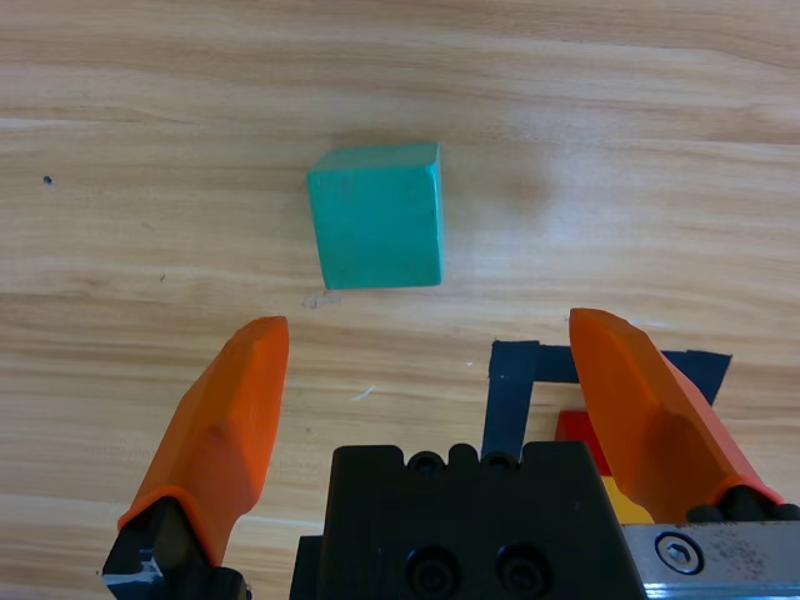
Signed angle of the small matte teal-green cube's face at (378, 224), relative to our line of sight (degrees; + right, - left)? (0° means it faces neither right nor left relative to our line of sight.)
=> -8
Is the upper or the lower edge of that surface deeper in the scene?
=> lower
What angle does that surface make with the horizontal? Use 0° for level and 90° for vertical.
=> 0 deg
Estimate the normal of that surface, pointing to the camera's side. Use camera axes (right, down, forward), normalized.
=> x=-0.09, y=0.45, z=-0.89
